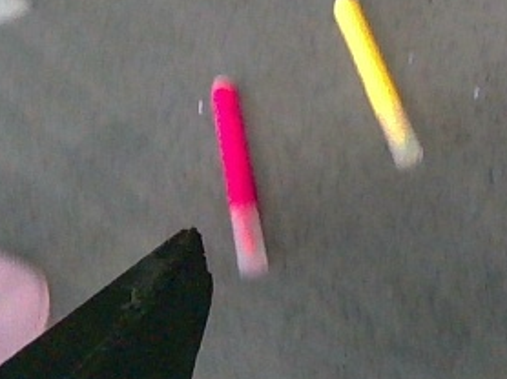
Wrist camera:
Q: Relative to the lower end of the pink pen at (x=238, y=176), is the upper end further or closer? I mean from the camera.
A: further
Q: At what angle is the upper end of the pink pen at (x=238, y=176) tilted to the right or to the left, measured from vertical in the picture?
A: 9° left
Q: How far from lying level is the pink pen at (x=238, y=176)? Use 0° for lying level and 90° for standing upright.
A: 1°
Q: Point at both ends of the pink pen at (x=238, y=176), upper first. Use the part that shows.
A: (x=221, y=76) and (x=254, y=276)
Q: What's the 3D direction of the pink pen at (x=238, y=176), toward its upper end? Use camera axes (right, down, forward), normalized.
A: x=-0.15, y=-0.82, z=0.56
